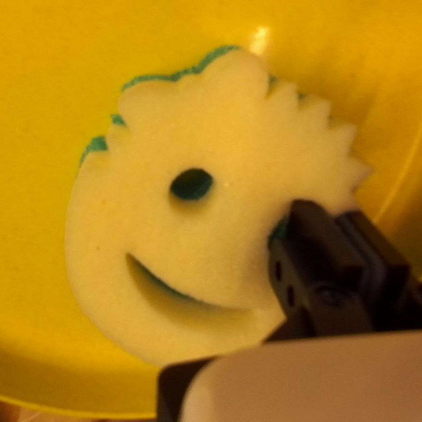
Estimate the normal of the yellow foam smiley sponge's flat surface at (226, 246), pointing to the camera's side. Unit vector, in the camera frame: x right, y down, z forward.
(0.12, 0.27, -0.95)
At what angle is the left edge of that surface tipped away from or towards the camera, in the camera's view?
towards the camera by 9 deg
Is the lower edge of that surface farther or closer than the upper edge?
farther
